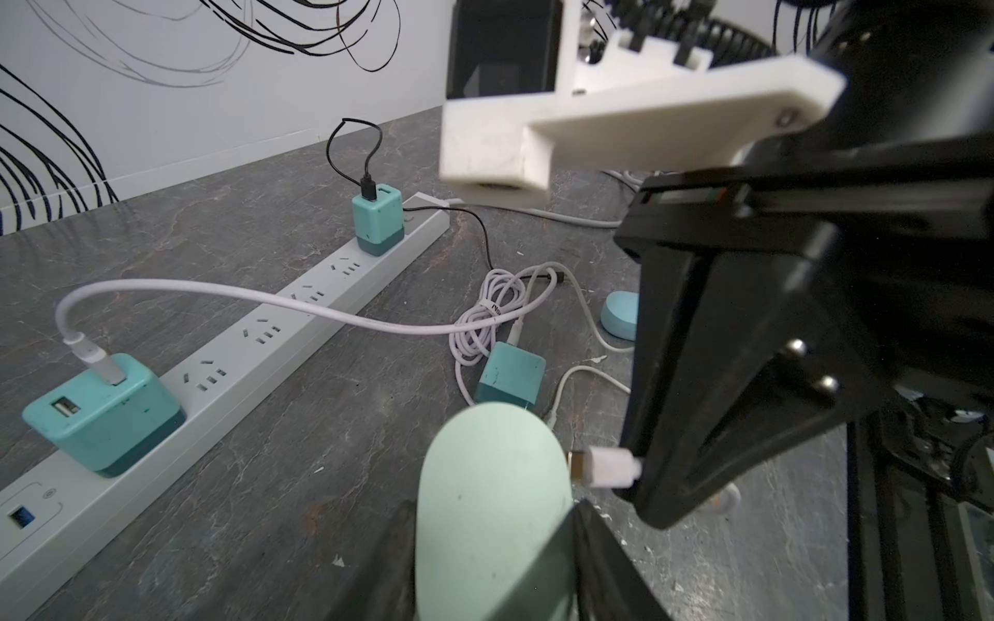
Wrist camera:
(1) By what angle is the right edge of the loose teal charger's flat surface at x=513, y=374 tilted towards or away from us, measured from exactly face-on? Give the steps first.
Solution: Normal (right, down, forward): x=0.00, y=-0.53, z=-0.85
Result: away by 2 degrees
